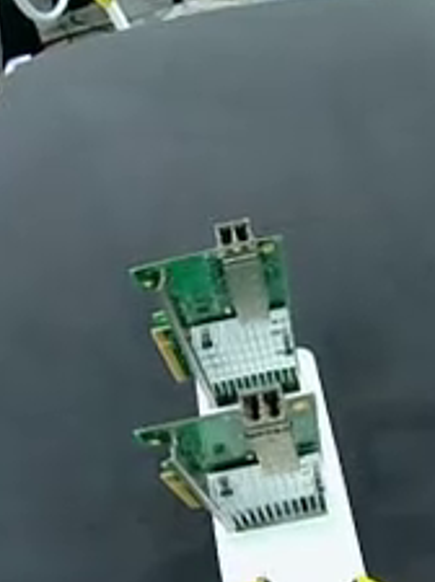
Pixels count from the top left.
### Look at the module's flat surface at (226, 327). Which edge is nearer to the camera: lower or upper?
upper

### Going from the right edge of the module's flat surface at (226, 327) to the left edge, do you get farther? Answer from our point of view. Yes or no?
no

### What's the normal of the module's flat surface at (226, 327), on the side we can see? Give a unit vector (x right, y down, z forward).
x=0.09, y=0.73, z=-0.68

